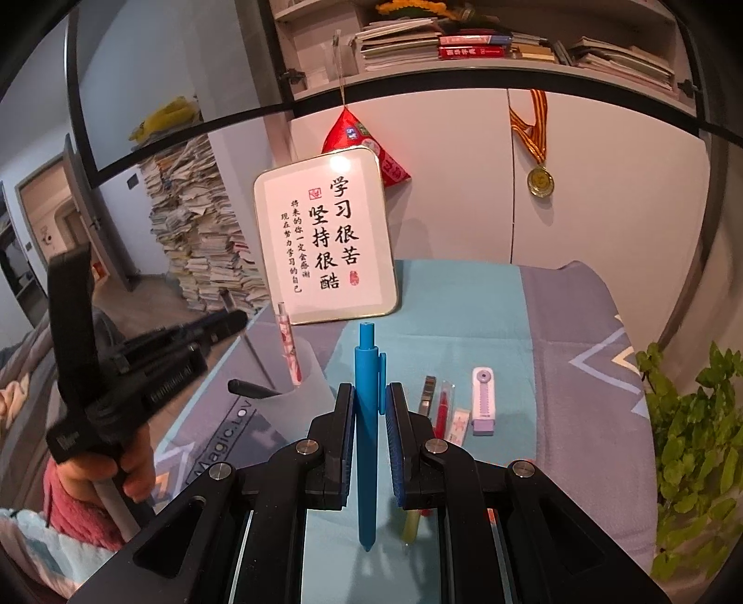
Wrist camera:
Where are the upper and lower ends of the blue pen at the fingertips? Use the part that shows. (x=369, y=323) and (x=366, y=551)
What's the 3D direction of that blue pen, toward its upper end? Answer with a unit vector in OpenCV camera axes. [0.01, -1.00, -0.06]
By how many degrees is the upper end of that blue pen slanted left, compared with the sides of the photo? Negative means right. -1
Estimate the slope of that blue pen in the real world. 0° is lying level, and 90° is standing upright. 55 degrees.
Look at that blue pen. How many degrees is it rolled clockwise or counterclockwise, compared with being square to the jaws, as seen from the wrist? 0 degrees.
